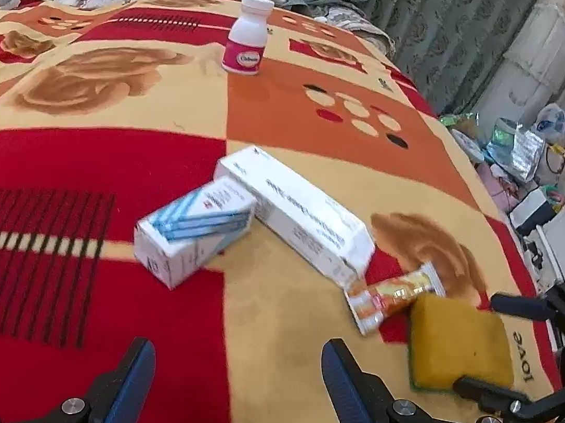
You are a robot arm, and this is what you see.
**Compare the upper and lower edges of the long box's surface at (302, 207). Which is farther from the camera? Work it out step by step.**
Normal (right, down, forward): [0.32, -0.65, -0.69]
Result: upper

